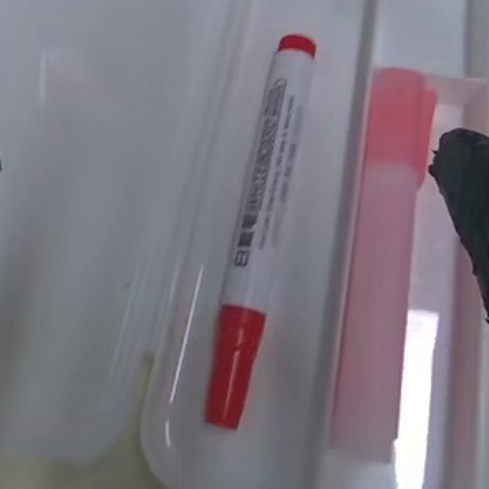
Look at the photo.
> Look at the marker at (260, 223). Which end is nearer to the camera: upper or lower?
The lower end
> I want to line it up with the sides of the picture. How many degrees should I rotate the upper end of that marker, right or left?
Turn it 11° left
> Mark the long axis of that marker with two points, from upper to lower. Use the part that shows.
(297, 34) and (219, 426)
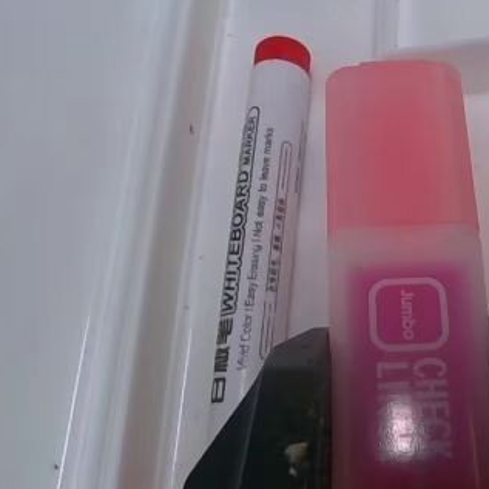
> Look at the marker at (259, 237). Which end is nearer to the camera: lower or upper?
The lower end
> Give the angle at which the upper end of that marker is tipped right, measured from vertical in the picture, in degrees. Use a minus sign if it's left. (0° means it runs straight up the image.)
7
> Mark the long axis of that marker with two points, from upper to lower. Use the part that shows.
(286, 36) and (235, 429)
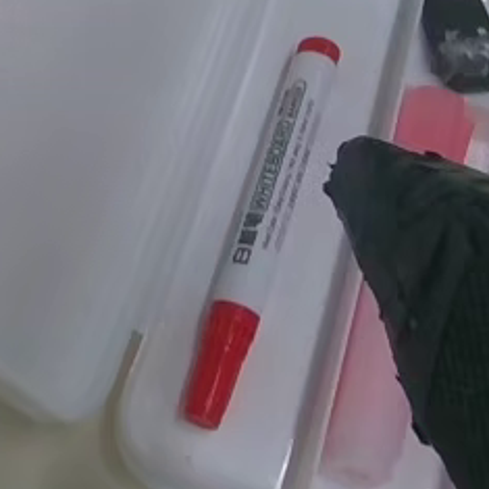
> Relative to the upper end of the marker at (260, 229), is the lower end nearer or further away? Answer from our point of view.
Nearer
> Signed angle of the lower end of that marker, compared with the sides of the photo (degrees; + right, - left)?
-18
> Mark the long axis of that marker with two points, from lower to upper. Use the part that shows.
(197, 425) and (322, 37)
